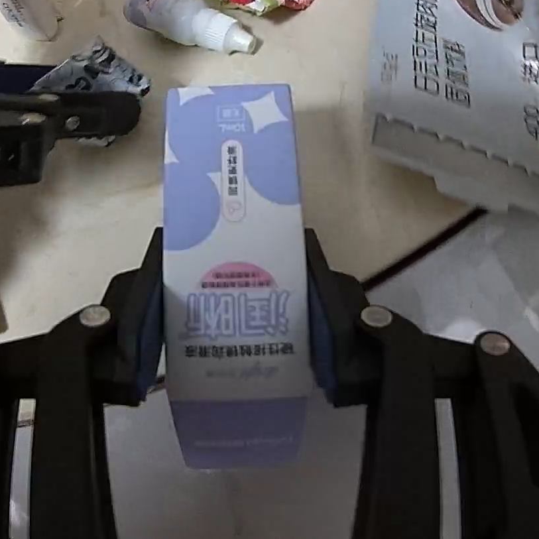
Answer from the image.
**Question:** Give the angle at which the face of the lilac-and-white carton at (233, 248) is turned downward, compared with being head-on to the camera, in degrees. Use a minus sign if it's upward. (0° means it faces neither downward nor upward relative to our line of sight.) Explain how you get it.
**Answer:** Normal (right, down, forward): x=0.04, y=-0.03, z=-1.00
Result: -5

